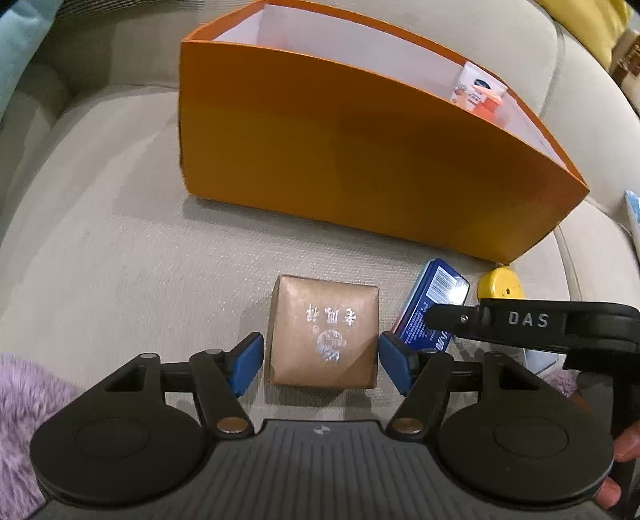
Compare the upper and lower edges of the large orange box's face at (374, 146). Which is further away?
lower
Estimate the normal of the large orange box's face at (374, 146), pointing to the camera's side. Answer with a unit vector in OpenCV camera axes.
[-0.07, 0.86, -0.51]
